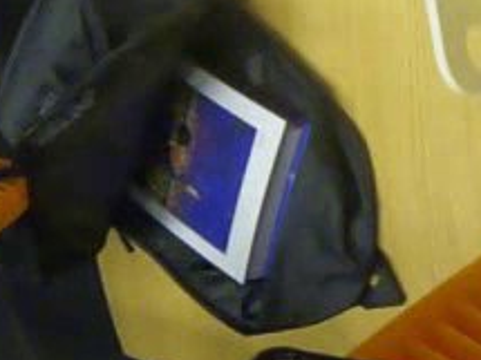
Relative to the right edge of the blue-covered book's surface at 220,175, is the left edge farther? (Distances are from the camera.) yes
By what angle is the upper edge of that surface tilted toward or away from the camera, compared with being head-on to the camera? toward by 8 degrees
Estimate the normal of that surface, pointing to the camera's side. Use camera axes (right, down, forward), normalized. [-0.72, 0.10, -0.69]
